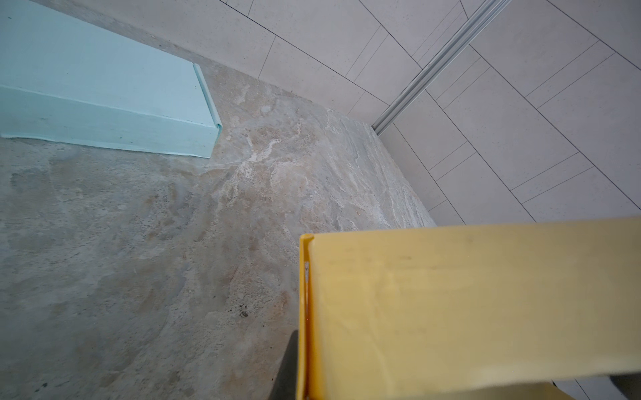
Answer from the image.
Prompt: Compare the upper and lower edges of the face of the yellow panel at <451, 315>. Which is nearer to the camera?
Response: Lower

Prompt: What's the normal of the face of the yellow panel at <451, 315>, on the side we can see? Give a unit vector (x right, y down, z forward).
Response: x=0.05, y=-0.62, z=-0.78

